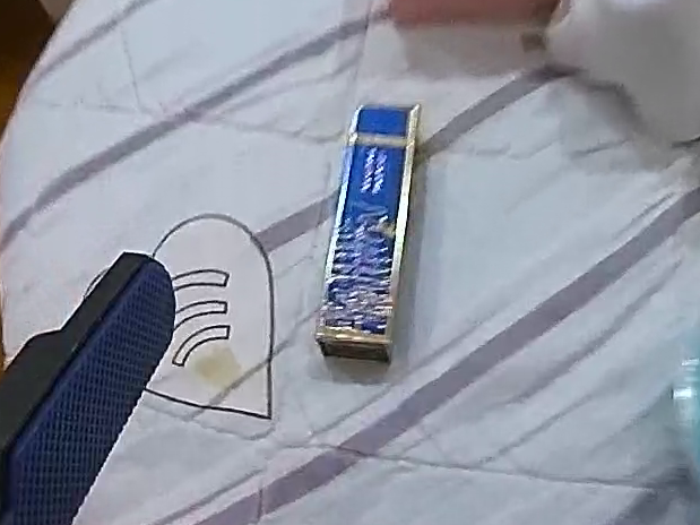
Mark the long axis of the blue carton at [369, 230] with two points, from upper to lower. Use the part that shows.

[389, 100] and [349, 360]

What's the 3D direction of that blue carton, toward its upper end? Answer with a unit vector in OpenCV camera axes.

x=0.15, y=-0.91, z=0.39

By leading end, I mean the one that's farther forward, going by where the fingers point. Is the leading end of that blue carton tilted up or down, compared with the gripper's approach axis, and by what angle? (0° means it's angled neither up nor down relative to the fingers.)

Up by 34 deg

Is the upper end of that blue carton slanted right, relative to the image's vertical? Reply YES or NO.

YES

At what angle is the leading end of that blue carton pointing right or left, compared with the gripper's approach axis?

Right by 5 deg

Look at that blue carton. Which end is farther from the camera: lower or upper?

Upper

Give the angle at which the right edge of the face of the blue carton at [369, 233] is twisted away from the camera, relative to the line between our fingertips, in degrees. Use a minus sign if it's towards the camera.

-2

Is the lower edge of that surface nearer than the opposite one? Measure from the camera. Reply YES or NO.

YES

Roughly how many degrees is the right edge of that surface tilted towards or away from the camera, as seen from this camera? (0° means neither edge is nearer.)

Towards by 8 deg

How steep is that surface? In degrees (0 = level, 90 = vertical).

3 deg

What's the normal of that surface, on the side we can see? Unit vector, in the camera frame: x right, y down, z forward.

x=-0.15, y=-0.41, z=-0.90

